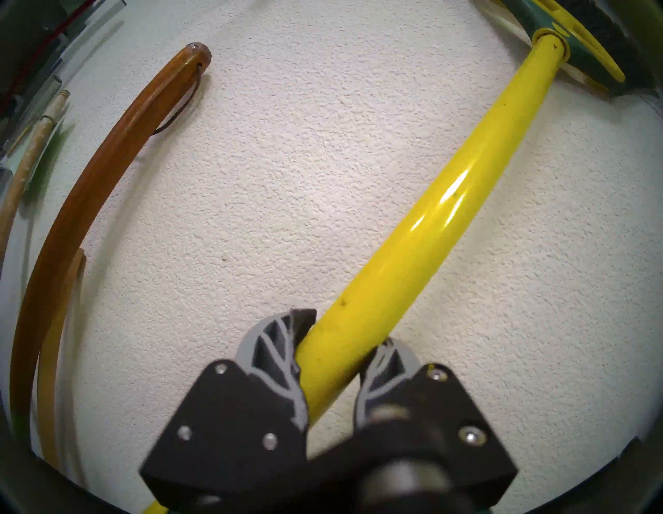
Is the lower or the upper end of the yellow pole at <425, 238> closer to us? lower
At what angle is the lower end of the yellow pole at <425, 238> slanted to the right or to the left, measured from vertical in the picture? left by 35 deg
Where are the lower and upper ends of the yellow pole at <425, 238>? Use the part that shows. <292, 406> and <554, 35>
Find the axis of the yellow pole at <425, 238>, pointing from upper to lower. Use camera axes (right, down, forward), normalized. x=-0.63, y=0.76, z=-0.13
